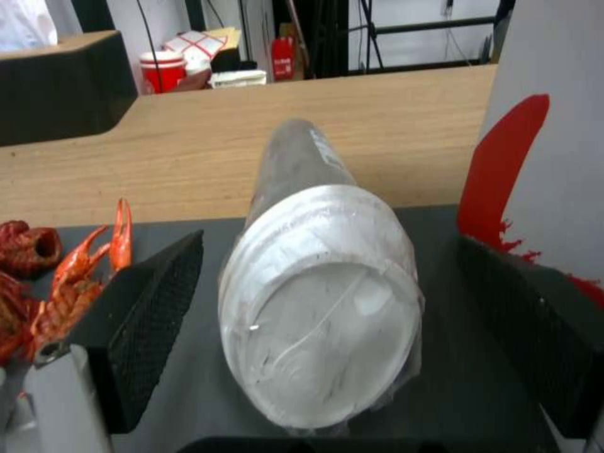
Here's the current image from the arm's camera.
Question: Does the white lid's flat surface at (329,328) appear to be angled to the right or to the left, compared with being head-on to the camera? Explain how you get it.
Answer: Normal (right, down, forward): x=0.15, y=0.45, z=-0.88
Result: right

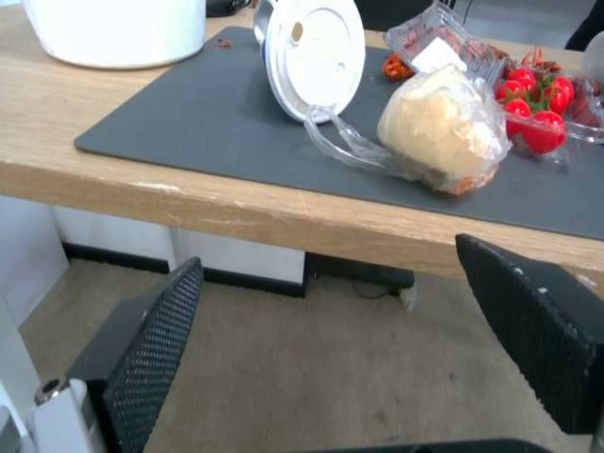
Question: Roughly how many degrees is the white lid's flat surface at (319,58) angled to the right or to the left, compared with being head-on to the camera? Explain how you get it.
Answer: Normal (right, down, forward): x=0.31, y=0.29, z=-0.91
Result: 21° right

